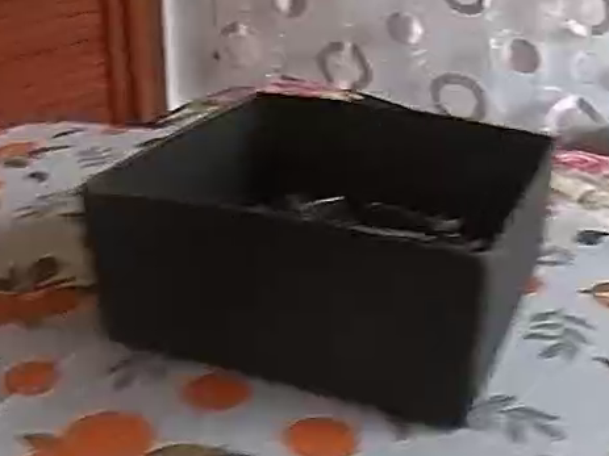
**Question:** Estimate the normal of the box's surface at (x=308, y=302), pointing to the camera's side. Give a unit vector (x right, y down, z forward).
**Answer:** x=-0.40, y=0.37, z=-0.84

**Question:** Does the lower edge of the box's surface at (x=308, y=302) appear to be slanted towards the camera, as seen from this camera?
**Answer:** no

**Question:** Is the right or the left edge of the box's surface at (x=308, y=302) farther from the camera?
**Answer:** the left edge

